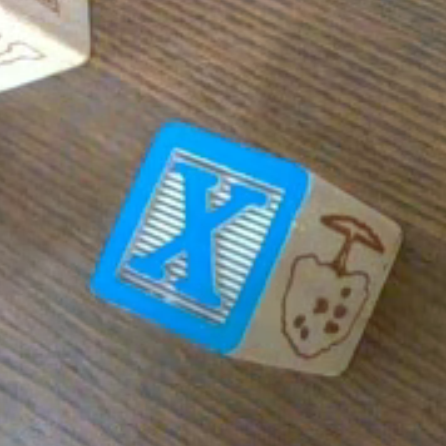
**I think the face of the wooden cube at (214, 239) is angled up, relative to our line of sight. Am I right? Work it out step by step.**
Normal (right, down, forward): [-0.60, -0.26, -0.75]
Result: yes

